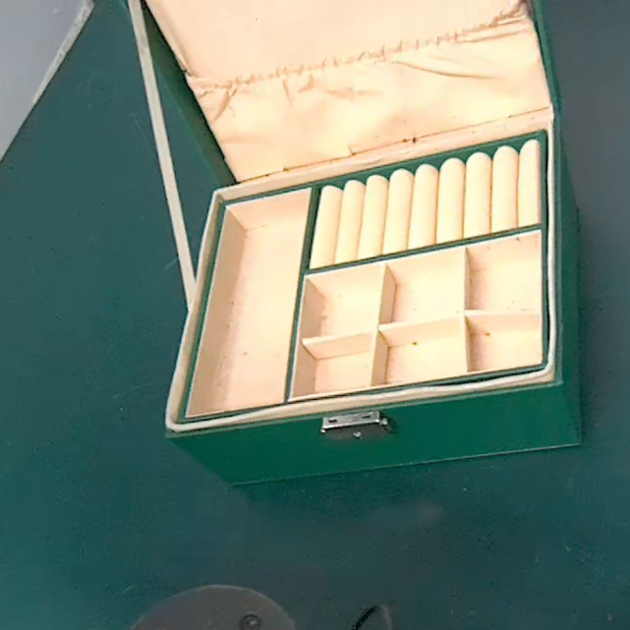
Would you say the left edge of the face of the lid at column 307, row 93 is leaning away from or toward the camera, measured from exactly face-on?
away from the camera
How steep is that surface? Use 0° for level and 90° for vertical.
60 degrees
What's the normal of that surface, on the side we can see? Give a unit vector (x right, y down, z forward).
(-0.20, 0.30, -0.93)
